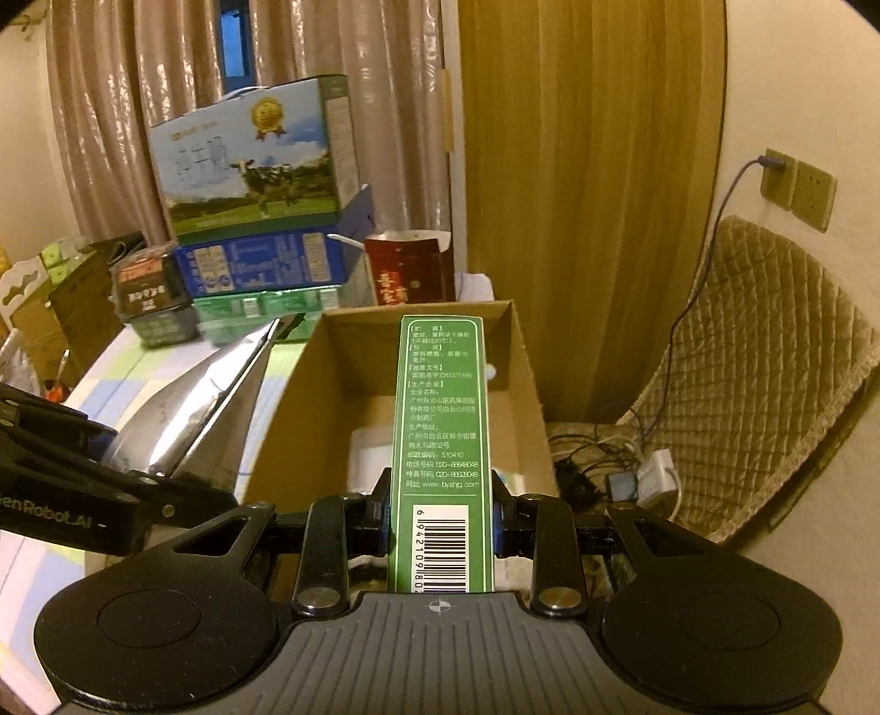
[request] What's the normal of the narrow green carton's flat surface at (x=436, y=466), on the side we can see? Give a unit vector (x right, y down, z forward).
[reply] [-0.01, -0.56, -0.83]
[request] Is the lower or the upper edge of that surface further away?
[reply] the upper edge
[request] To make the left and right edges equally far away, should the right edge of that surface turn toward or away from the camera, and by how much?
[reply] turn it away from the camera by 1°
